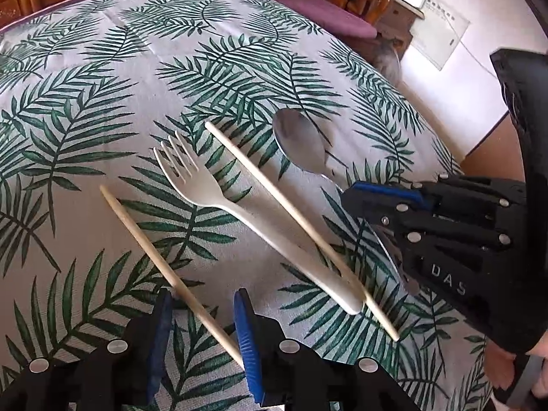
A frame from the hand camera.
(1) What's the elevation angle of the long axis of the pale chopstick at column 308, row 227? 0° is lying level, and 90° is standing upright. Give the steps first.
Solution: Ends: lower column 397, row 340; upper column 204, row 123
Axis, upper to lower (right, down, forward): (0.68, 0.71, -0.18)
Up: (0.30, -0.48, -0.82)
Result: 1 degree
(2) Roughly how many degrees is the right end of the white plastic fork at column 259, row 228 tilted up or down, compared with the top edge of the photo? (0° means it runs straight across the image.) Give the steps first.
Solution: Ends: right column 362, row 308; left column 151, row 151
Result: Down by 37 degrees
